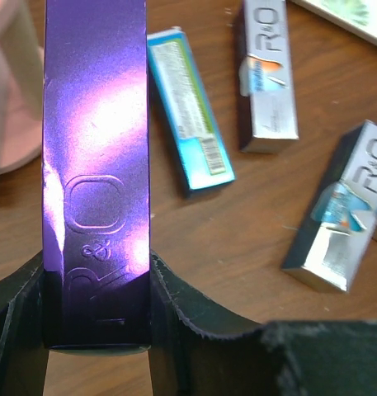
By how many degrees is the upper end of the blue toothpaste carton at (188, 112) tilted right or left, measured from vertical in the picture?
18 degrees left
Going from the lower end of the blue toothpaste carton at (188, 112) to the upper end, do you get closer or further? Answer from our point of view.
further
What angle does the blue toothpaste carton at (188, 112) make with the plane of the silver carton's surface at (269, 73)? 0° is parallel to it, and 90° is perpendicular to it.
0 degrees
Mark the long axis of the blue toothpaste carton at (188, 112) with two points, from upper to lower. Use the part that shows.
(161, 29) and (213, 188)
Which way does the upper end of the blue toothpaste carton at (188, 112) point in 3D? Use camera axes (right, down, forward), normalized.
x=-0.28, y=-0.94, z=0.18
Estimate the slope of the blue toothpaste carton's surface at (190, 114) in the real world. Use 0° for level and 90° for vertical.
1 degree
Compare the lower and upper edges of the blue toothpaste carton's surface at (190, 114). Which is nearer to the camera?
lower
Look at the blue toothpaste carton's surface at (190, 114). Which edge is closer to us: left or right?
left
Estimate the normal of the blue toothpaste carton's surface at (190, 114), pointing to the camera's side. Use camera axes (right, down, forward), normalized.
x=0.21, y=-0.25, z=-0.95
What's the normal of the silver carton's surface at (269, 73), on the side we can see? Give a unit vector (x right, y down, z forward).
x=0.21, y=-0.25, z=-0.95
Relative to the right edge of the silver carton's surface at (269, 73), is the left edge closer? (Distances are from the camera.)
yep
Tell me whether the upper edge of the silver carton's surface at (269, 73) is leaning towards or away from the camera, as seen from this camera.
away
